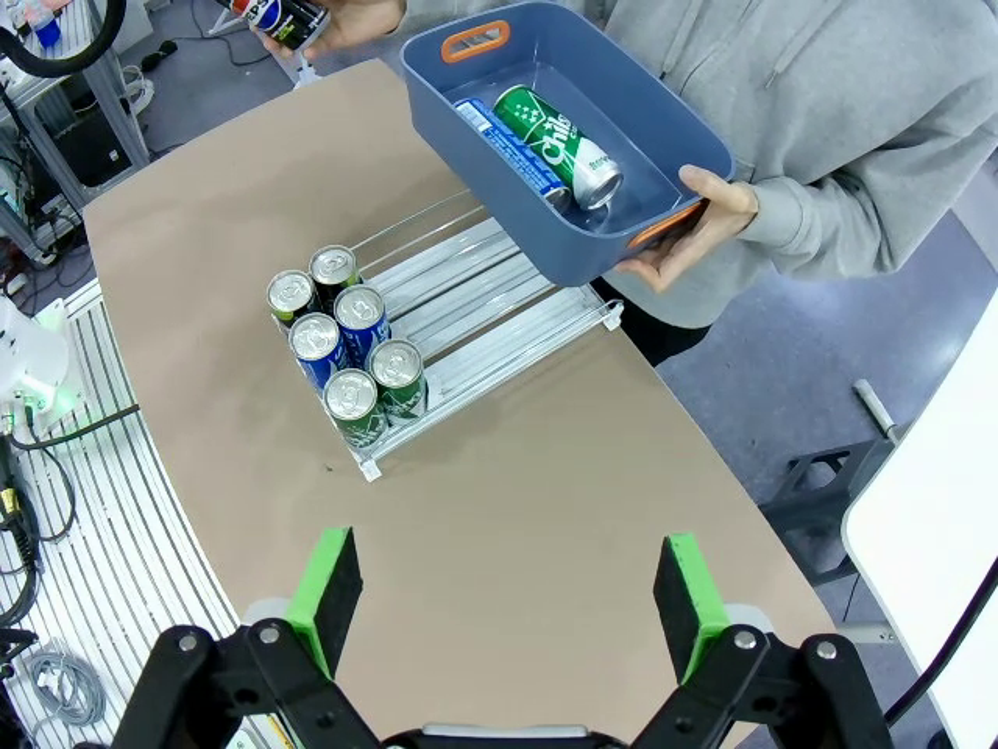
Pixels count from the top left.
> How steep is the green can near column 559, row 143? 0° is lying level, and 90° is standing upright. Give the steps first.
Ends: right column 613, row 196; left column 504, row 93
Axis, left to right (right, down, forward): x=0.62, y=0.76, z=-0.19
Up: x=0.09, y=-0.37, z=-0.93
Result: 3°
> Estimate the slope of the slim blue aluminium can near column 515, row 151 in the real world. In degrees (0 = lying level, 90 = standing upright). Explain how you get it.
Ends: left column 460, row 99; right column 569, row 205
Axis, right to left (right, down, forward): x=-0.62, y=-0.76, z=0.17
Up: x=0.09, y=-0.37, z=-0.93
Result: 4°
